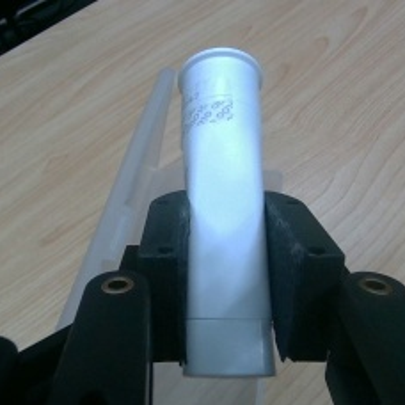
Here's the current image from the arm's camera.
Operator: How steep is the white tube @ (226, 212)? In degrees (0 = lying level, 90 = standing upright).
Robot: 14°
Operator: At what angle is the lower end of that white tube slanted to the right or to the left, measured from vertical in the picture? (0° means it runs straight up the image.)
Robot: 1° right
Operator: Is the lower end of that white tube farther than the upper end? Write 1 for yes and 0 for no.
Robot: 0
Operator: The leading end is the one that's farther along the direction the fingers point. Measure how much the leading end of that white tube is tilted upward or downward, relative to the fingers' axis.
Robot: 51° up
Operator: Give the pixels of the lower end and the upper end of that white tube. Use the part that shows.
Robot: (229, 376) and (222, 48)
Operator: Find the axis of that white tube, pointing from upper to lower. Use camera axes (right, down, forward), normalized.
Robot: [0.00, 0.92, -0.39]
